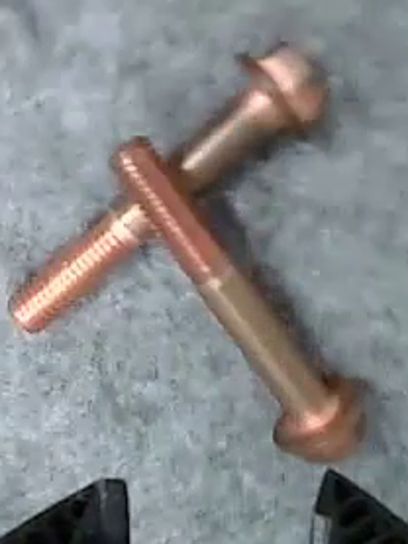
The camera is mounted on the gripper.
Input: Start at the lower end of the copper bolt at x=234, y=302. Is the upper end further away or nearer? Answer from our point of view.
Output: nearer
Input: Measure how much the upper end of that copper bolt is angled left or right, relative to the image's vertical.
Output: left by 36 degrees
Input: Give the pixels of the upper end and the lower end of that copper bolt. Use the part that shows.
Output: x=122, y=146 and x=346, y=457
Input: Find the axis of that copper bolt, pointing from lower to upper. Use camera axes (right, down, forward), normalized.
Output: (-0.58, -0.80, -0.18)
